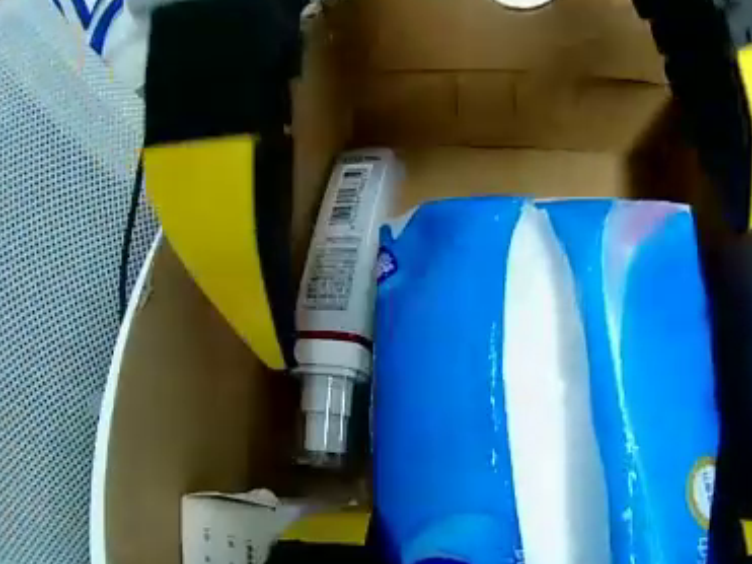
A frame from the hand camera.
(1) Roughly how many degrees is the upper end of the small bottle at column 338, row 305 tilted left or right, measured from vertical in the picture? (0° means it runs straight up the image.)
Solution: 8 deg right
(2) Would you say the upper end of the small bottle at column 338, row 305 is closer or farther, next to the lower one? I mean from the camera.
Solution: farther
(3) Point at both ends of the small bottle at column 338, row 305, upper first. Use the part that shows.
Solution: column 370, row 146 and column 325, row 467
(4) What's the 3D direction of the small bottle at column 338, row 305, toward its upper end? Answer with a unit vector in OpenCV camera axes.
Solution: (0.12, -0.91, 0.39)
